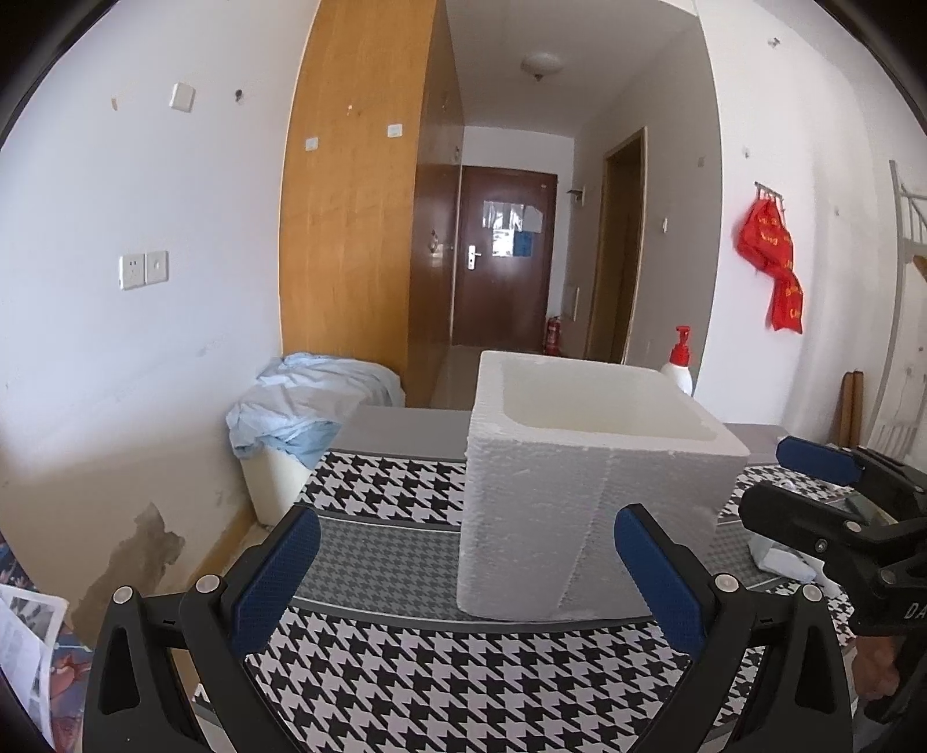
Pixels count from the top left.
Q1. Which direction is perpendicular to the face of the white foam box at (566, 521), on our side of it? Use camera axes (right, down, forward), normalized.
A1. (-0.08, 0.32, -0.94)

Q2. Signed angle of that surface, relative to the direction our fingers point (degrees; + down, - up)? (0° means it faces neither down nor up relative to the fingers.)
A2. 8

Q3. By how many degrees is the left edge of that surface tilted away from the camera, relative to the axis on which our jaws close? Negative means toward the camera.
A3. 5

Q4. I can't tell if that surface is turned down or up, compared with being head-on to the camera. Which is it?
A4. Down

